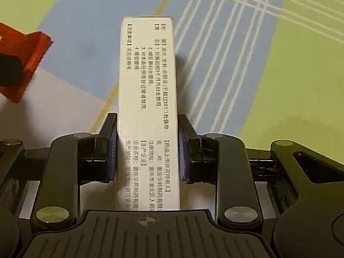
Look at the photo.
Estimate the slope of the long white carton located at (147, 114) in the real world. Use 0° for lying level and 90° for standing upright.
0 degrees

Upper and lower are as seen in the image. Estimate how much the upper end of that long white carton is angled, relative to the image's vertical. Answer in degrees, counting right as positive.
-1

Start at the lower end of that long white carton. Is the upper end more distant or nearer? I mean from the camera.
more distant

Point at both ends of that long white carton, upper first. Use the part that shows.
(145, 16) and (149, 210)

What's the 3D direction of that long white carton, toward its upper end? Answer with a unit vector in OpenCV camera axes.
(-0.04, -0.98, 0.21)

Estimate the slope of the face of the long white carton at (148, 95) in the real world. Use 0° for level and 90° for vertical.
2 degrees

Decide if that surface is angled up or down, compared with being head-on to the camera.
up

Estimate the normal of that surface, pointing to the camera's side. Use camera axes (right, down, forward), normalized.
(0.04, -0.22, -0.97)

